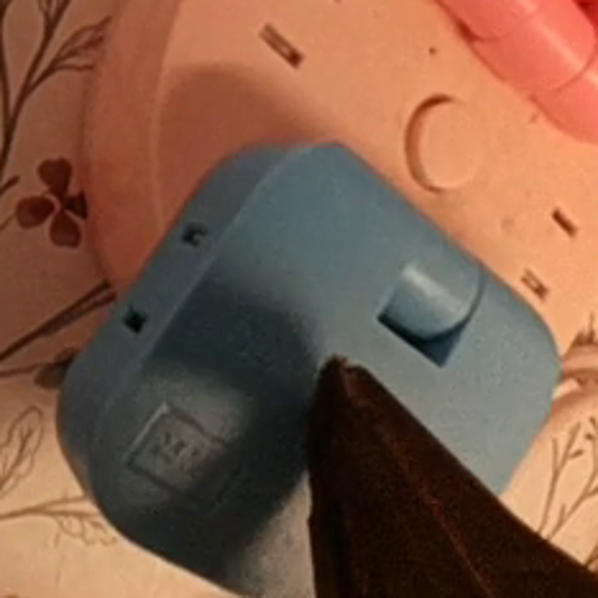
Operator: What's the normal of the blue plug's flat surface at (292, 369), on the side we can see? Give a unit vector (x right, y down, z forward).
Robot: x=0.50, y=0.16, z=-0.85
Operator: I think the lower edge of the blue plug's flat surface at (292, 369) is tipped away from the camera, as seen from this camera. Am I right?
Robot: yep
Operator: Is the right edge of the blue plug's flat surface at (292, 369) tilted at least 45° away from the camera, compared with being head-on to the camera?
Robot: nope
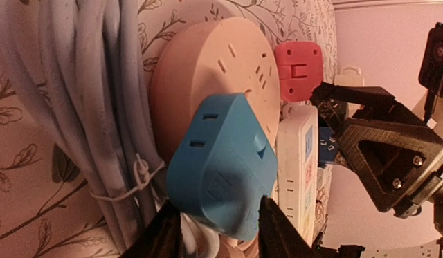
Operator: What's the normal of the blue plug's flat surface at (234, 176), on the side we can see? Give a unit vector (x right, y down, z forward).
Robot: x=0.81, y=0.01, z=-0.58
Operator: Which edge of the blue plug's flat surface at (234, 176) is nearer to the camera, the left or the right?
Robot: left
